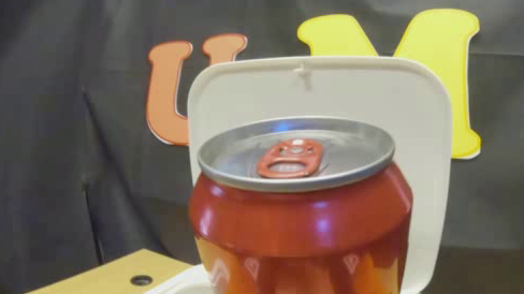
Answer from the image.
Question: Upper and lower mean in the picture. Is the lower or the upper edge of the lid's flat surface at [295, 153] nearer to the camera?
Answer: the lower edge

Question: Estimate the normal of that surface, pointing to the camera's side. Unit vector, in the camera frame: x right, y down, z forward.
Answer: (-0.10, -0.91, -0.39)

